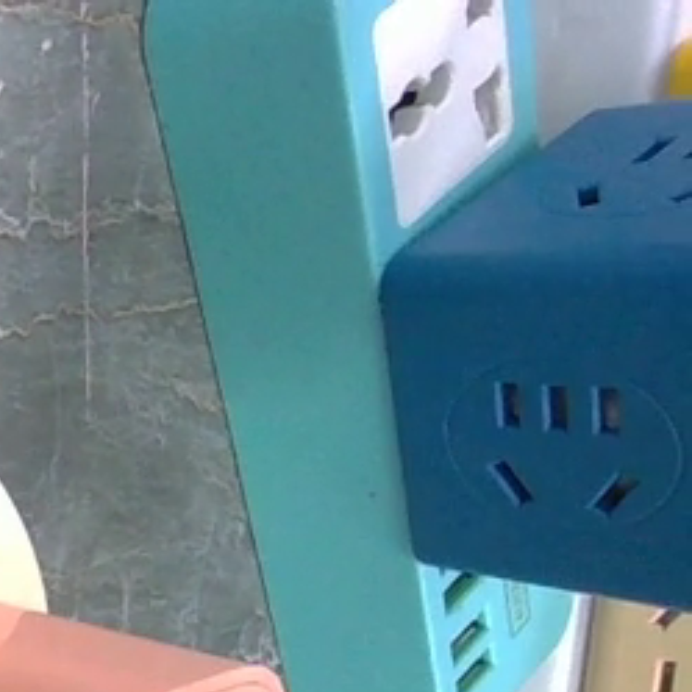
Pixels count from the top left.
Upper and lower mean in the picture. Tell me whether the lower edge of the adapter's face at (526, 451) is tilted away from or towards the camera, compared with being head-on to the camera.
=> Away
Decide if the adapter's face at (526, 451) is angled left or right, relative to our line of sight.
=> Left
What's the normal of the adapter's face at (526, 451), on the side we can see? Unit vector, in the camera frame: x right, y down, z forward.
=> (-0.51, 0.44, -0.74)
